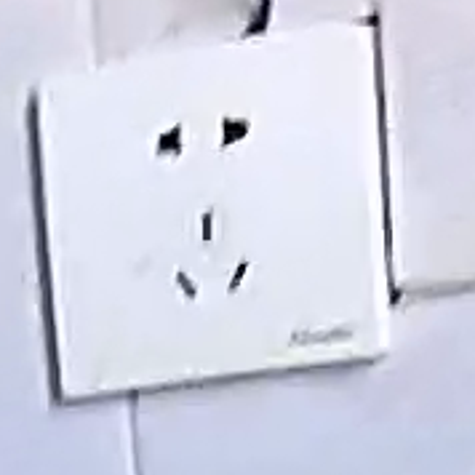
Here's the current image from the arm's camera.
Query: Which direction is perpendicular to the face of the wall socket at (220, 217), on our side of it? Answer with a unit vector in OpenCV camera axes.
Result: (-0.40, -0.07, -0.91)
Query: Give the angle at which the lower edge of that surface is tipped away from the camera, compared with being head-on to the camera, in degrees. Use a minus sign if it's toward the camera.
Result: -5
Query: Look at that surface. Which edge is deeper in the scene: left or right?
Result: Left
